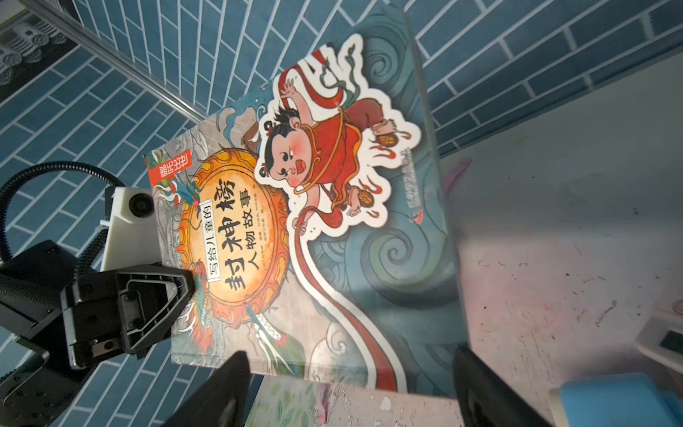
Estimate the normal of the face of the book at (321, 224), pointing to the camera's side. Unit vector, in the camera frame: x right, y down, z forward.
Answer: x=-0.52, y=-0.06, z=-0.85
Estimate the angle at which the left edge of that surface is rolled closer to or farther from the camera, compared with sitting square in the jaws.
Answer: 30 deg farther from the camera
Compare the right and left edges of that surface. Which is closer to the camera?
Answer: The right edge
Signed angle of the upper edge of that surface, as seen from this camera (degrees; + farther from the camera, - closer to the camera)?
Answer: 2
